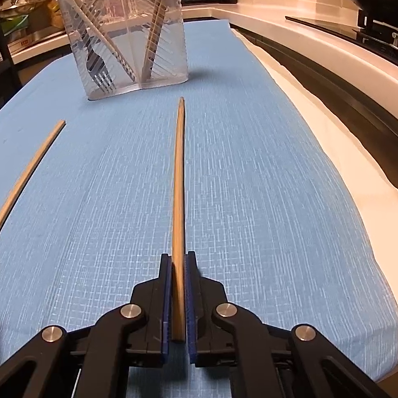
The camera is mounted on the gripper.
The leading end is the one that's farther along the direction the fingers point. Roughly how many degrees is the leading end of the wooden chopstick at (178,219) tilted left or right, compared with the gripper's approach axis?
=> Right by 1°
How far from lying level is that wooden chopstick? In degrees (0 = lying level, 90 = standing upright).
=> 1°
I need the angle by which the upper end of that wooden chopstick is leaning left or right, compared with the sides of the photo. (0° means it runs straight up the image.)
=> Right by 1°
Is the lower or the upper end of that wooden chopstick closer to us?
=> Lower
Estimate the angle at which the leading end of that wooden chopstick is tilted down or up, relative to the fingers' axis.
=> Up by 31°
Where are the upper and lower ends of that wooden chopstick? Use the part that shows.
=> (179,97) and (177,341)
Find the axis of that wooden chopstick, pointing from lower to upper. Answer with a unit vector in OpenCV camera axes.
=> [-0.05, -0.72, 0.70]
